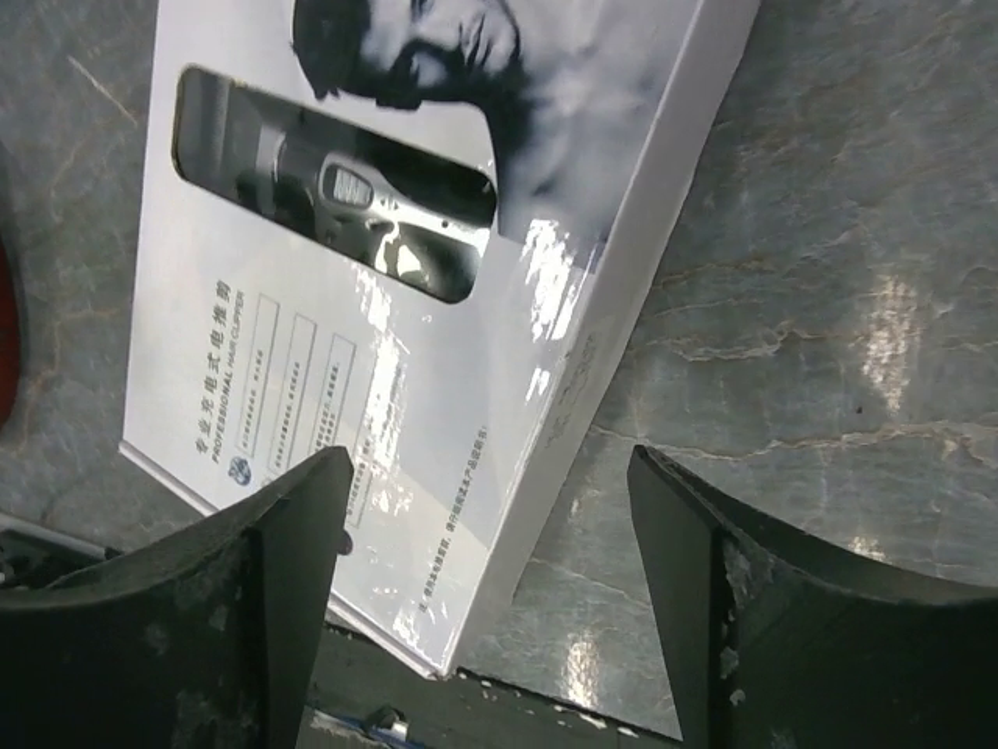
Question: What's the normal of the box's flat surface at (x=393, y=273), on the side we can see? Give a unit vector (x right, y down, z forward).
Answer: (-0.45, 0.21, -0.87)

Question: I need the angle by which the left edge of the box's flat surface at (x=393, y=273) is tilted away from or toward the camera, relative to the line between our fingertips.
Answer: 27 deg away from the camera.

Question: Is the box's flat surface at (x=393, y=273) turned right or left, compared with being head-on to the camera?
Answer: Left.

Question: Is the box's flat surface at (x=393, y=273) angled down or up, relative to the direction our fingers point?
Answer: Up.

